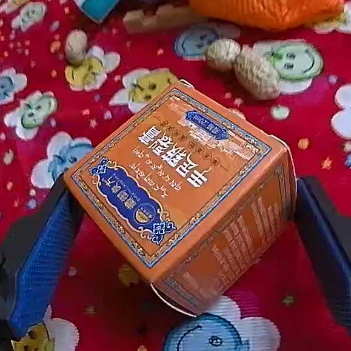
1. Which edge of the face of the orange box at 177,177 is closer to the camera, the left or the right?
Right
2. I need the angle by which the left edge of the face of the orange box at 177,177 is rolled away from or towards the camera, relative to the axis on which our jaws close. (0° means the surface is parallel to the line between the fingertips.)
14° away
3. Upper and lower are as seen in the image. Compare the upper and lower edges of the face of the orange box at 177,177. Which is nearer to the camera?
Lower
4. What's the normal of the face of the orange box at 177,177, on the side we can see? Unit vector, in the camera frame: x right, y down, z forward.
(-0.28, -0.43, -0.86)
